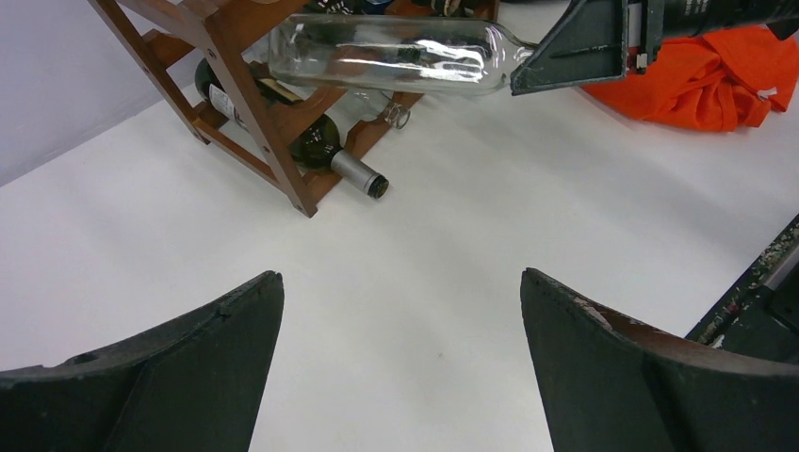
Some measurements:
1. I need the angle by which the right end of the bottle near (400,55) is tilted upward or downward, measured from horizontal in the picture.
down by 2°
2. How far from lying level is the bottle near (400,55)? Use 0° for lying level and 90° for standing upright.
8°
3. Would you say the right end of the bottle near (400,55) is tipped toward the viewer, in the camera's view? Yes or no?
yes
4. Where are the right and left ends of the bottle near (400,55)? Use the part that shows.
(532,61) and (266,49)
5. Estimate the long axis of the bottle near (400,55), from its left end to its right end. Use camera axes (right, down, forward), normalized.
[0.92, 0.18, -0.35]
